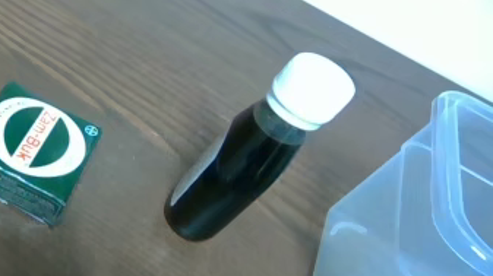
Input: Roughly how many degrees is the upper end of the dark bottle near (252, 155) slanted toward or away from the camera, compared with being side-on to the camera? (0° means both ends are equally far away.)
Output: Toward by 31°
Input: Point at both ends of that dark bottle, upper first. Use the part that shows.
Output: (338, 66) and (176, 231)
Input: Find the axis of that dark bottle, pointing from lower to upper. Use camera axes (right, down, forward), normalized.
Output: x=0.57, y=-0.67, z=-0.47
